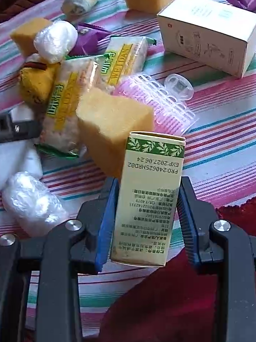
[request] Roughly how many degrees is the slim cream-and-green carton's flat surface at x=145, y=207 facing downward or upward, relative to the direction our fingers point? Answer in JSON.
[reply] {"direction": "up", "degrees": 29}
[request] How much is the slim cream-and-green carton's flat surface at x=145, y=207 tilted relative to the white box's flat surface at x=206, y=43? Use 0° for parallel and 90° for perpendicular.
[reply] 78 degrees
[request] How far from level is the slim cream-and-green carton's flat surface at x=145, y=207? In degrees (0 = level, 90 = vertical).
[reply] 14 degrees
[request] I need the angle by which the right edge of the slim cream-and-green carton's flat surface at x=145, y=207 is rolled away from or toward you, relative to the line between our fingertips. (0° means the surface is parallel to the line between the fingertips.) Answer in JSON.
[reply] {"direction": "toward", "degrees": 6}
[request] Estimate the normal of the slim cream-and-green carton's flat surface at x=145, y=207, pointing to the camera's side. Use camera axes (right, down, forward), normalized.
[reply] x=-0.18, y=-0.05, z=-0.98
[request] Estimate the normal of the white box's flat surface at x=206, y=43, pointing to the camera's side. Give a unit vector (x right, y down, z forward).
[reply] x=-0.59, y=0.79, z=-0.14
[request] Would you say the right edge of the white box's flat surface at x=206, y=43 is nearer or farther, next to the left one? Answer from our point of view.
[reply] nearer
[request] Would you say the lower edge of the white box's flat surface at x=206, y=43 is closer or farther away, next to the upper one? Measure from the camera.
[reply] farther away
